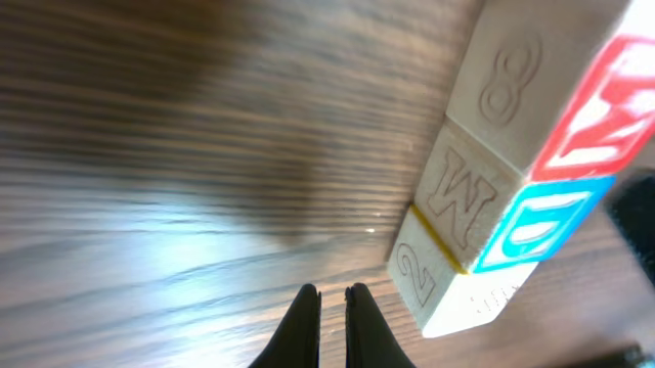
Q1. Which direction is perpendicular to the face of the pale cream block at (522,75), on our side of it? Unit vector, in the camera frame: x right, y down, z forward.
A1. (-0.94, 0.08, -0.32)

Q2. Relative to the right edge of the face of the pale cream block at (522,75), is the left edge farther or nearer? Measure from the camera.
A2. Farther

